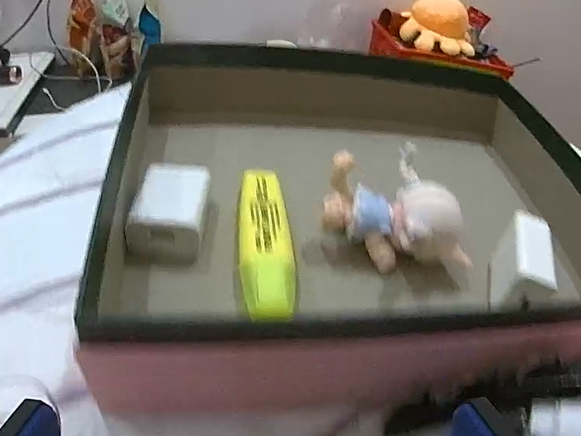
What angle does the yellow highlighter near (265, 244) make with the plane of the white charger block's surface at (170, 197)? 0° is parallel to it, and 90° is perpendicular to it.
2°.
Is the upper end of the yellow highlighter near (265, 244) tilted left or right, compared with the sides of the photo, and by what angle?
6° left.
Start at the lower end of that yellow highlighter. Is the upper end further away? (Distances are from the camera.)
Yes.
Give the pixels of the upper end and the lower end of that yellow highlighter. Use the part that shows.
(258, 169) and (272, 320)
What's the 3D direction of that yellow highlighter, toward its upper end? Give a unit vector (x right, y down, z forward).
(-0.11, -0.63, 0.77)
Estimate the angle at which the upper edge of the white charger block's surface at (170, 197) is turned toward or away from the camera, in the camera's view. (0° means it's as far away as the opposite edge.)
51° away from the camera.
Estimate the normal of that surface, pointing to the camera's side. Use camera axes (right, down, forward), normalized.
(0.14, -0.75, -0.64)
